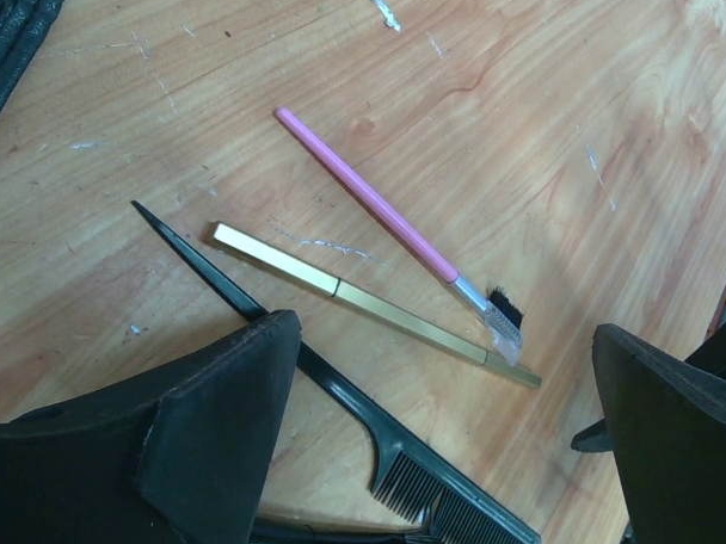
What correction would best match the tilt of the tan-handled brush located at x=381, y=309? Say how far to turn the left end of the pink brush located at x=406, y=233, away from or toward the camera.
Turn it 5 degrees toward the camera.
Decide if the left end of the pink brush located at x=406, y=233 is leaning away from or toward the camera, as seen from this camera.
Toward.
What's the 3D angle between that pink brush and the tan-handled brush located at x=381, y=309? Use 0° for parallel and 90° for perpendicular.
12 degrees.
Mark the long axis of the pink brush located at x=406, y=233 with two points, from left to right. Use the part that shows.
x=279, y=108 and x=527, y=351
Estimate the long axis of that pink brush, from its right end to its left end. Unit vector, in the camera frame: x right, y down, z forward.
[-0.68, -0.59, -0.44]
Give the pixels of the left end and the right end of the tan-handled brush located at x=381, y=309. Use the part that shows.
x=214, y=229 and x=540, y=385
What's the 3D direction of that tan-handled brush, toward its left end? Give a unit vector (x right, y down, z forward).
[-0.76, -0.41, -0.50]
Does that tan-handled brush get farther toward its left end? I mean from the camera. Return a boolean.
False
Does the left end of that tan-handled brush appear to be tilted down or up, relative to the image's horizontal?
Up.
